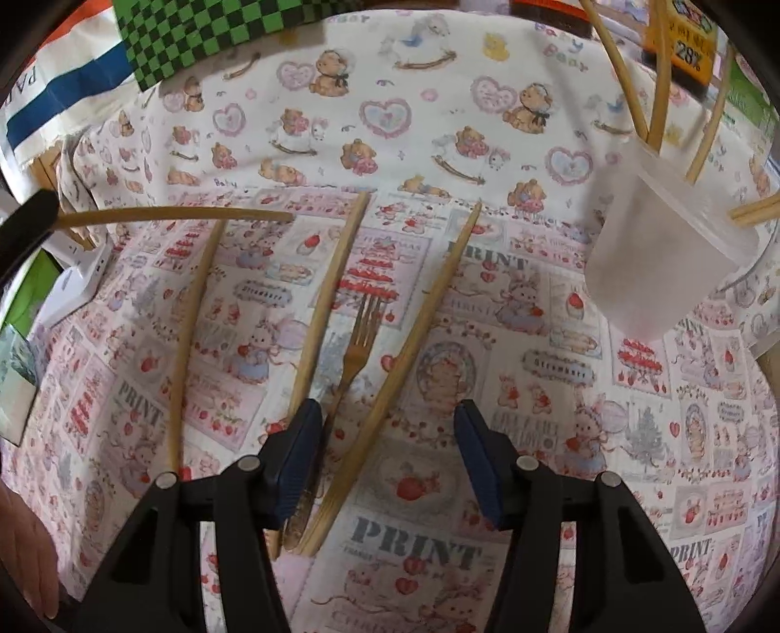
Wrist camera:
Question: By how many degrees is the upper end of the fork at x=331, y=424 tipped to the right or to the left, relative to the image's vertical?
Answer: 19 degrees to the right

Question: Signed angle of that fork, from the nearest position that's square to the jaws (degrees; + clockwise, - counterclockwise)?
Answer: 21

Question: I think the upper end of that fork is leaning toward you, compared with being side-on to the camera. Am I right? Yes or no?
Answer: no

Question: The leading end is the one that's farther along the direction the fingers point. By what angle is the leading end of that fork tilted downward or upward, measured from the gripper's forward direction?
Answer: 44 degrees upward

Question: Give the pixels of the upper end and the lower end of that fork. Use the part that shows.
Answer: x=377, y=296 and x=290, y=551

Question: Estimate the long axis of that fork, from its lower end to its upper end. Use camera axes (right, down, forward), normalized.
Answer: [0.26, -0.80, 0.54]

